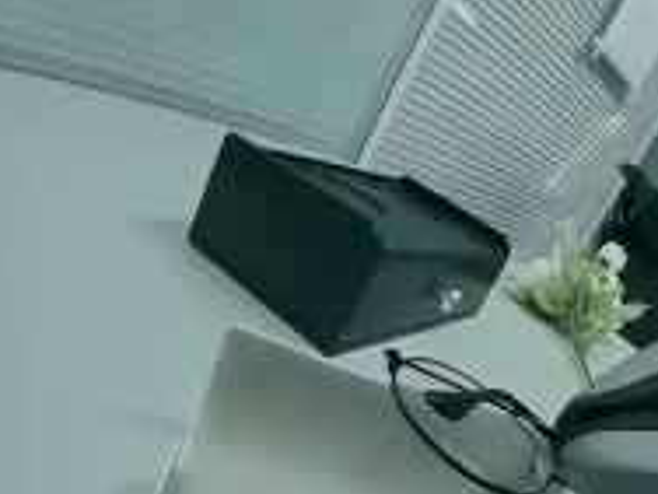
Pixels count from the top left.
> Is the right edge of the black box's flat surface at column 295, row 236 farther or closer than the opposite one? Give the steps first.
Normal (right, down, forward): [-0.57, -0.03, -0.82]
Result: closer
